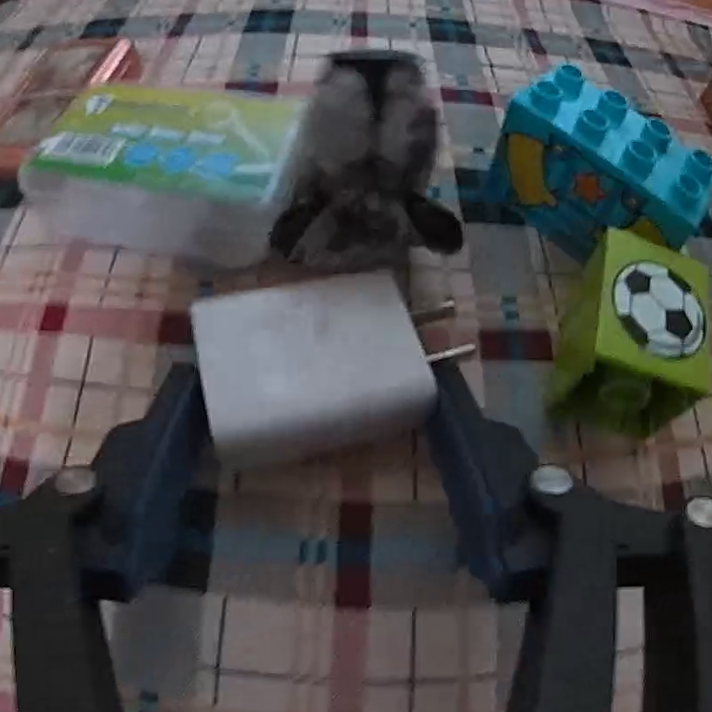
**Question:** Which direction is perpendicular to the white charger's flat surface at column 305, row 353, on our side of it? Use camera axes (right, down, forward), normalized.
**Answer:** (0.03, -0.46, -0.89)

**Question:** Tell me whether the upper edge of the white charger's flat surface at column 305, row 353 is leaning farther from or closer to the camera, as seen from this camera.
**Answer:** farther

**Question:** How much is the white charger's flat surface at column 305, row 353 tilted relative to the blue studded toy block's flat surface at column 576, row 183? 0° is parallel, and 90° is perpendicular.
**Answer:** 89°

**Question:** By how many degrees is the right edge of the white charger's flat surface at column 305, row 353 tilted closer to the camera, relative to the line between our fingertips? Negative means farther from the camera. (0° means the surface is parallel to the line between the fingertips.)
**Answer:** 3

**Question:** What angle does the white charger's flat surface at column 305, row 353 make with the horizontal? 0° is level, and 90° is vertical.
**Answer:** 3°

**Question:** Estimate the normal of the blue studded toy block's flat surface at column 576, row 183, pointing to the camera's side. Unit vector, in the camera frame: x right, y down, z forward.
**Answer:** (-0.72, 0.60, -0.35)

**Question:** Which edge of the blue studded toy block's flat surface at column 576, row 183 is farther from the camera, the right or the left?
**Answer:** left

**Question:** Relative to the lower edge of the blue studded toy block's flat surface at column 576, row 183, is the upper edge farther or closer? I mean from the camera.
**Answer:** closer

